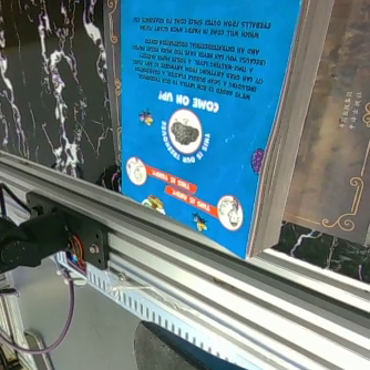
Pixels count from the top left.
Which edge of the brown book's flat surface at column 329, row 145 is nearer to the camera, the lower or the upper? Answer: Upper
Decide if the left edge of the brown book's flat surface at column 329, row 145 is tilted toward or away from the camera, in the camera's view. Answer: Away
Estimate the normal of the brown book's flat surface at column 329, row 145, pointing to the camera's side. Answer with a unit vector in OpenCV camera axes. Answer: (-0.67, 0.30, -0.68)
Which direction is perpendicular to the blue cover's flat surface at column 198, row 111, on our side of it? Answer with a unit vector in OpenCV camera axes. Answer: (-0.70, 0.28, -0.66)
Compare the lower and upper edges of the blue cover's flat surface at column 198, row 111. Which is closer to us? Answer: Upper
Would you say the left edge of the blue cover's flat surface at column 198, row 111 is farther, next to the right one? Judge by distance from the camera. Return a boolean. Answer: True
